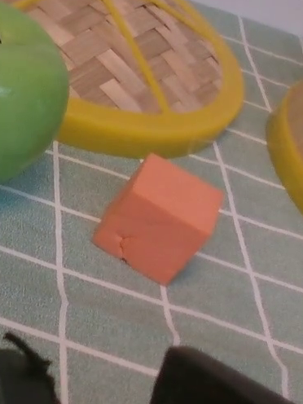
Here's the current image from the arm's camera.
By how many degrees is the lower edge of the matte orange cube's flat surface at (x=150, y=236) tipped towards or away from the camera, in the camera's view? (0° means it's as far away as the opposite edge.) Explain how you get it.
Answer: Normal (right, down, forward): x=-0.22, y=0.51, z=-0.83
Result: 34 degrees away from the camera.
